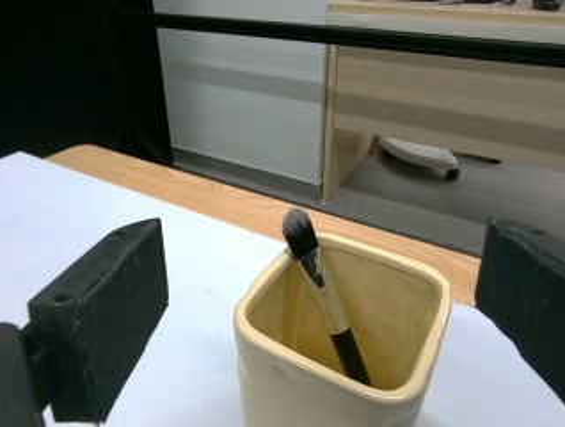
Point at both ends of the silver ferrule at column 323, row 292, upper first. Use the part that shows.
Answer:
column 307, row 253 and column 341, row 332
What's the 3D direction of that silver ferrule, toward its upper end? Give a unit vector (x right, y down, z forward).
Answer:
[-0.39, -0.92, -0.09]
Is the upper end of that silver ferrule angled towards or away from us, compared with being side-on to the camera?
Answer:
towards
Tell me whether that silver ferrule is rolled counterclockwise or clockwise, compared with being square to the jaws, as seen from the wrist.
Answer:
CCW
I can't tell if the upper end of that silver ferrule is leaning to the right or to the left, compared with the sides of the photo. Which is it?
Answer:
left
